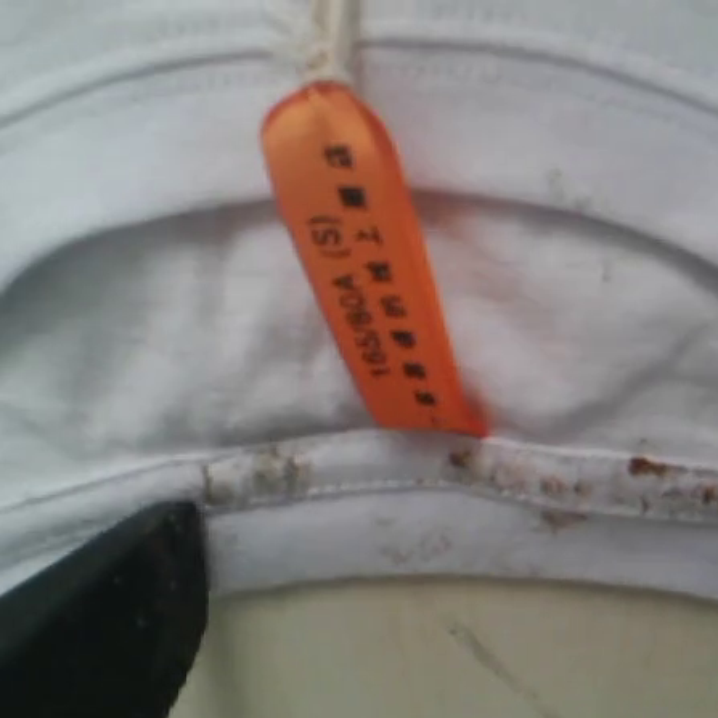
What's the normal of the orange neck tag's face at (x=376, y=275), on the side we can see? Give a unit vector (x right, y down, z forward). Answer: x=-0.19, y=0.51, z=-0.84
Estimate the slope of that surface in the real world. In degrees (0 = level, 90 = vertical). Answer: 11°
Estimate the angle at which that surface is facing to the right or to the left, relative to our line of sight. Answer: To the left by 11°
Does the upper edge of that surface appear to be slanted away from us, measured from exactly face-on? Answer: No
